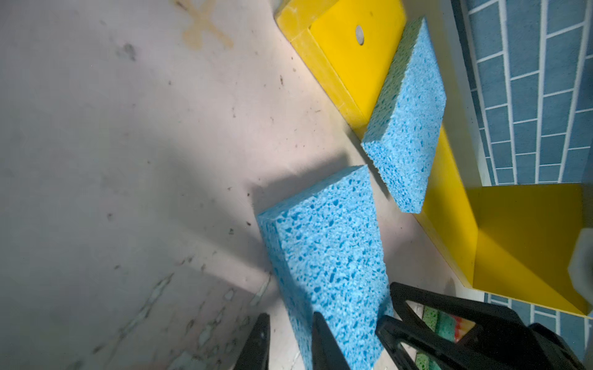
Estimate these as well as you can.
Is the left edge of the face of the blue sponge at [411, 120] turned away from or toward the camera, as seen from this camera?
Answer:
Toward.
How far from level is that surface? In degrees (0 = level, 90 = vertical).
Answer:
0 deg.
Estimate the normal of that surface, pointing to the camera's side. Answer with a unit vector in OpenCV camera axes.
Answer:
(0.67, -0.04, -0.74)
